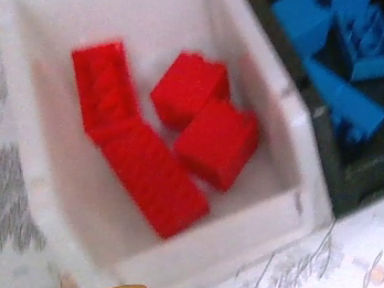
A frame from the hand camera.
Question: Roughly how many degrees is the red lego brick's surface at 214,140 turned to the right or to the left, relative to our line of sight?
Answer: 8 degrees left

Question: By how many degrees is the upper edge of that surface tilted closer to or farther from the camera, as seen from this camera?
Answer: 27 degrees farther

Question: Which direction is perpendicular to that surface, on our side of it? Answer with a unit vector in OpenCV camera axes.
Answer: [-0.16, -0.44, -0.88]

